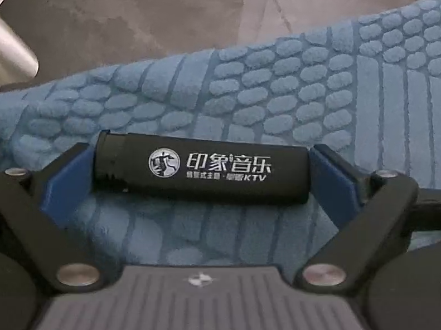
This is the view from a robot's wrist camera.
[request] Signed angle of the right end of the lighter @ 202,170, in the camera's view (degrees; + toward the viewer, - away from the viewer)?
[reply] -3
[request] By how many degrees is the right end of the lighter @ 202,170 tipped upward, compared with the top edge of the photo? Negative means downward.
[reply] -5
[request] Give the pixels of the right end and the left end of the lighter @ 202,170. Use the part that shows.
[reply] 312,177 and 93,157
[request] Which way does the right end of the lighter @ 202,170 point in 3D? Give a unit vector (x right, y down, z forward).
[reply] (0.99, 0.09, 0.09)
